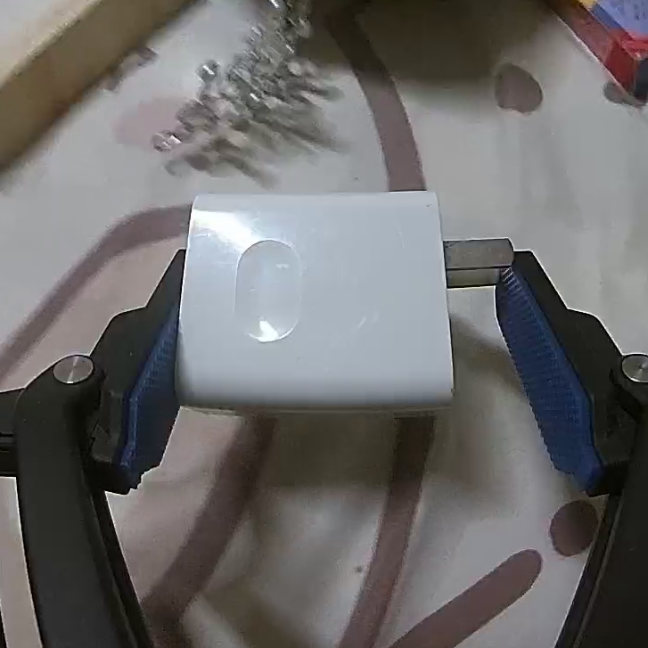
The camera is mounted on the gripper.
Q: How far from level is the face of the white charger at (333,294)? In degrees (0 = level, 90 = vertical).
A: 11°.
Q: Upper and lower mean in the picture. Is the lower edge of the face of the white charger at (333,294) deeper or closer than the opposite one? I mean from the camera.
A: Closer.
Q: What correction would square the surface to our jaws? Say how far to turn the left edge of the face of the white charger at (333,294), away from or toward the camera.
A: Turn it 4° away from the camera.
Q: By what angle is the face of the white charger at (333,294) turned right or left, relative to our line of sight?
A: 2° right.
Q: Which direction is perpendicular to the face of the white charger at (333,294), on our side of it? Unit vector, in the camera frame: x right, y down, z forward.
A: x=0.02, y=-0.32, z=-0.95
